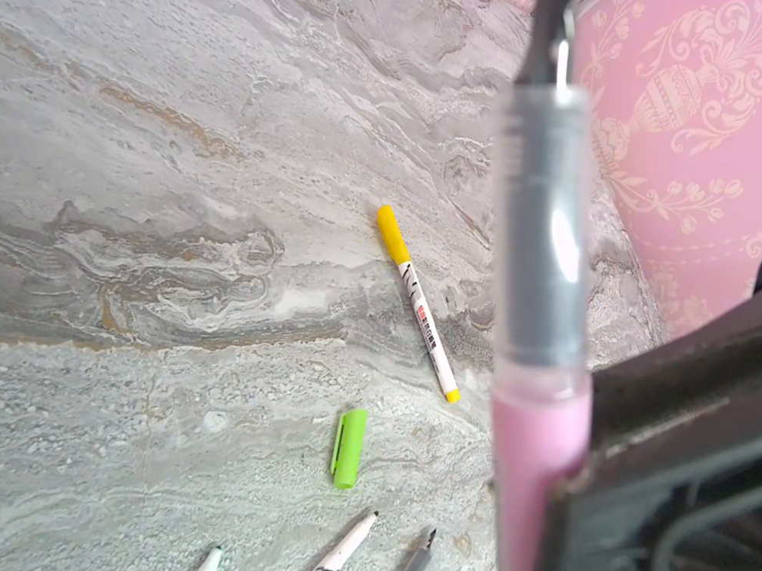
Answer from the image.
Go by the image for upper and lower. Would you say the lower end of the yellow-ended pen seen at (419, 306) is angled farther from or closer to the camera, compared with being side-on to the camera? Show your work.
Ends: lower (454, 401); upper (382, 207)
Axis, upper to lower (right, down, forward): [0.34, 0.91, -0.22]
Result: Closer.
